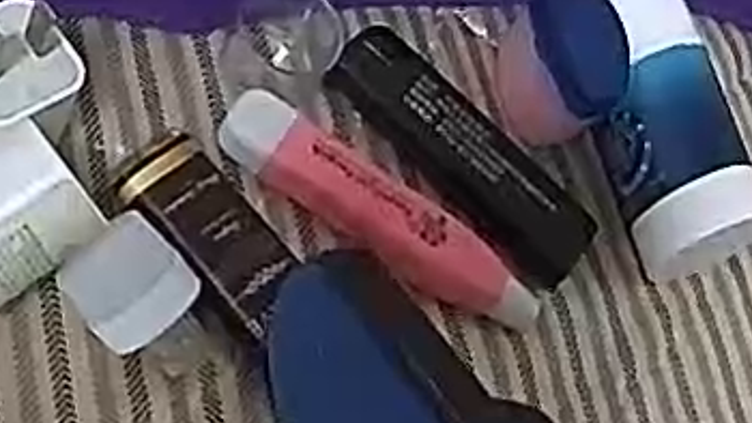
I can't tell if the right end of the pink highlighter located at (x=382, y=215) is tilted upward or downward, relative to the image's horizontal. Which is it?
Down.

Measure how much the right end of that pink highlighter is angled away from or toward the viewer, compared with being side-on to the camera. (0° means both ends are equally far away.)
8 deg away.

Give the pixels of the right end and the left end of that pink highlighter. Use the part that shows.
(x=535, y=320) and (x=226, y=111)

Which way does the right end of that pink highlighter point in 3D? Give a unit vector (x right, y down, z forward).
[0.83, 0.55, 0.12]

